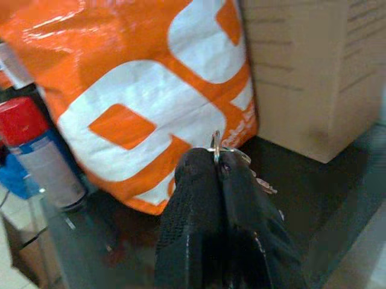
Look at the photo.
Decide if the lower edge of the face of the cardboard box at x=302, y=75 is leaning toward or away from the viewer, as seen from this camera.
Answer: Away from the viewer
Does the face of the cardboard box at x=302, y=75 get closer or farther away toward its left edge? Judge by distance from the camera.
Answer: Farther away
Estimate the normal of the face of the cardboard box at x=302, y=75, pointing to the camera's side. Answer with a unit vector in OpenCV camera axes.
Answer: x=-0.78, y=0.49, z=-0.38
